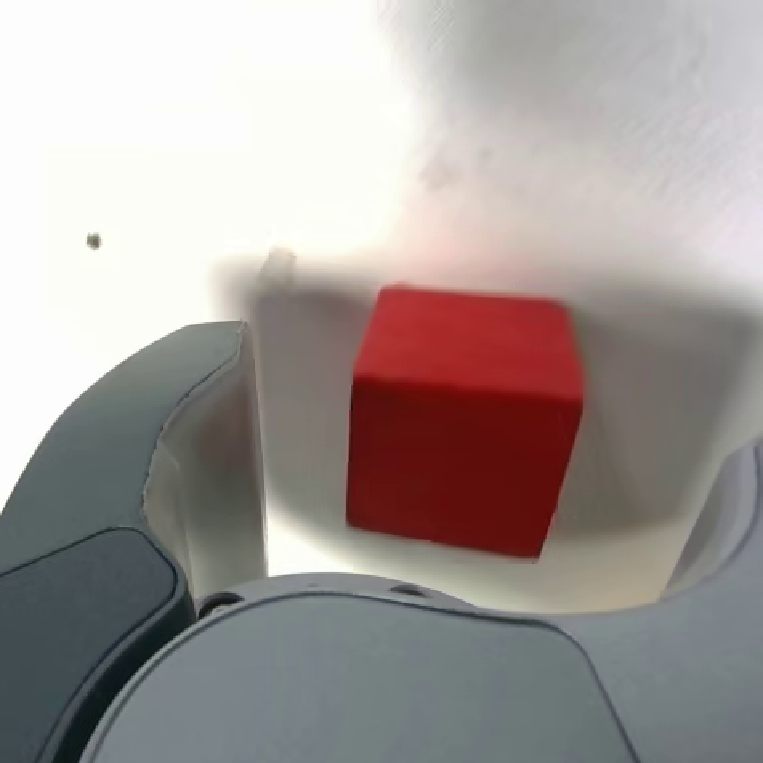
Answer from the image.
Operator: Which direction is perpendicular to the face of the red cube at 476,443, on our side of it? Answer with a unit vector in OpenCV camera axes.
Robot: [-0.06, 0.44, -0.89]
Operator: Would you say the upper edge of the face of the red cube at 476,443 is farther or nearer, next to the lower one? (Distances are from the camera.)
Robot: nearer
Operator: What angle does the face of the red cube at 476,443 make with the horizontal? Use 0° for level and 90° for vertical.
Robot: 6°
